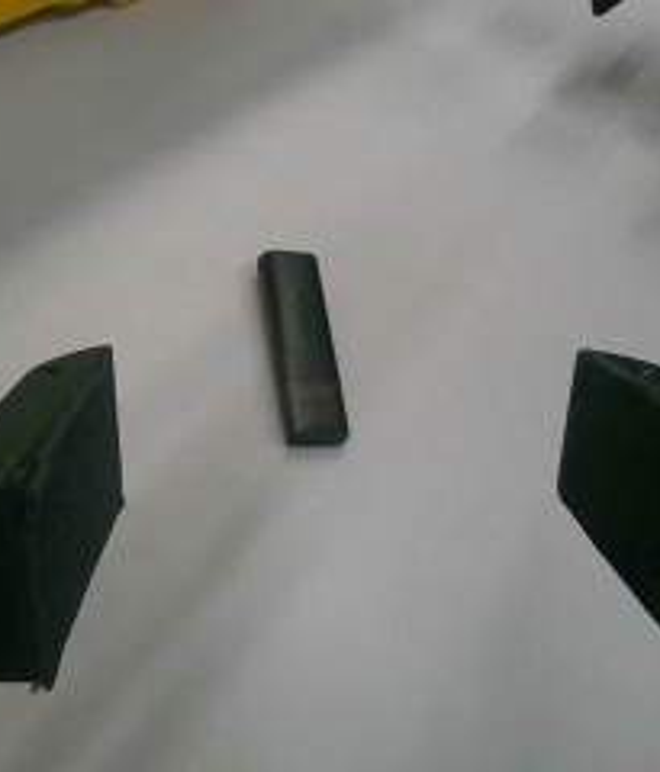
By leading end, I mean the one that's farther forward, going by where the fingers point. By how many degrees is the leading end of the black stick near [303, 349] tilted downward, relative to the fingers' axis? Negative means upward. -42
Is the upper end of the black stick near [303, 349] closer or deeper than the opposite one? Deeper.
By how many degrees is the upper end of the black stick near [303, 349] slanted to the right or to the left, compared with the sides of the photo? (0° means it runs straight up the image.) To the left by 11 degrees.
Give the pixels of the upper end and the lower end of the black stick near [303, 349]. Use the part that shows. [282, 248] and [323, 448]
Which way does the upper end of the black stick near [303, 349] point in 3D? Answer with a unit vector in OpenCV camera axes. x=-0.18, y=-0.85, z=0.48
